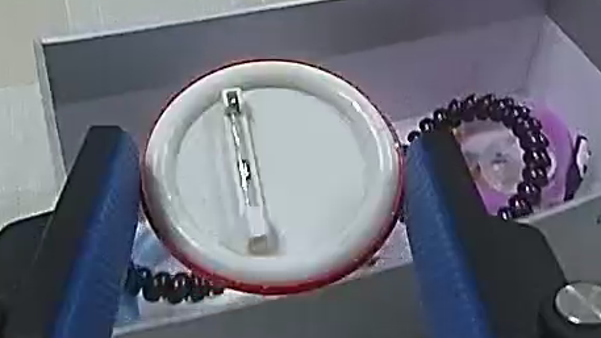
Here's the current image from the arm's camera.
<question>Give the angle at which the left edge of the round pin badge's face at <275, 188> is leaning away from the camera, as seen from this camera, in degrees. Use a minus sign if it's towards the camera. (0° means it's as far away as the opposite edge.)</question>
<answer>-1</answer>
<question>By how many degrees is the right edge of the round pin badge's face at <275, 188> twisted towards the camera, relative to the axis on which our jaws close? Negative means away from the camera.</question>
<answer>0</answer>
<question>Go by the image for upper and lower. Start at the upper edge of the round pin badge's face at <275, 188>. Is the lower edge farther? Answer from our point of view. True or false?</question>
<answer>False</answer>
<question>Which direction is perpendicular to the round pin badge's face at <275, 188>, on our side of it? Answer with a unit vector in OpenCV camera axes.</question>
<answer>(0.05, -0.39, -0.92)</answer>
